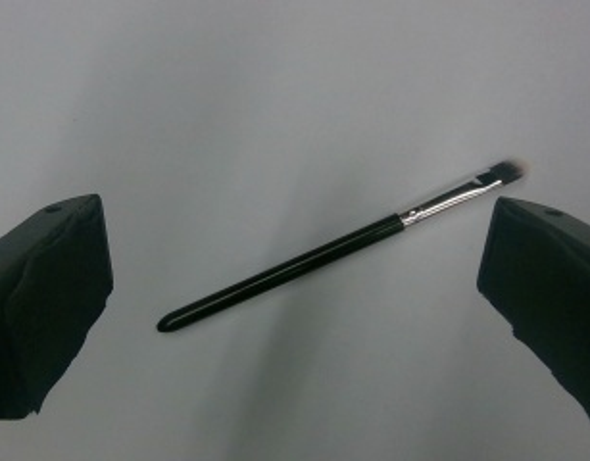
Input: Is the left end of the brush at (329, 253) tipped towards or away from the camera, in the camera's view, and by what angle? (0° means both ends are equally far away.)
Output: Towards by 5 deg
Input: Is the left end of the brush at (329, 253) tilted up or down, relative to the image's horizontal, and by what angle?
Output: Down by 24 deg
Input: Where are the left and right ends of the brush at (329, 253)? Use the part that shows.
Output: (157, 328) and (520, 168)
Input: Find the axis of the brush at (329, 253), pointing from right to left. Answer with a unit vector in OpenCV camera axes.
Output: [-0.91, 0.41, -0.02]
